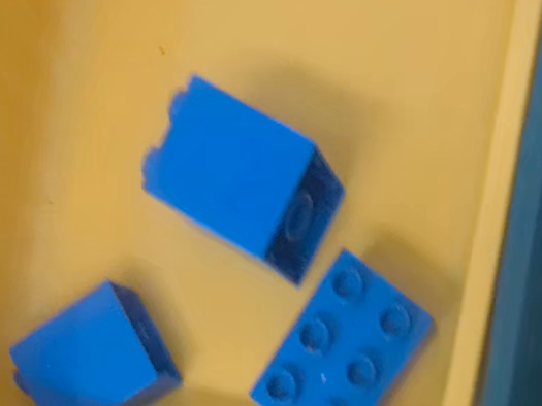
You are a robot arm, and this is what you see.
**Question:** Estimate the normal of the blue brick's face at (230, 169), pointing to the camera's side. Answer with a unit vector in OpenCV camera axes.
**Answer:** [-0.35, -0.30, -0.89]

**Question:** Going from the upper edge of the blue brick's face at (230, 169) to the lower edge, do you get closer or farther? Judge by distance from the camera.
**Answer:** Closer.

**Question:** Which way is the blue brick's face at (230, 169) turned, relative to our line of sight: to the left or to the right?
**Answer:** Left.

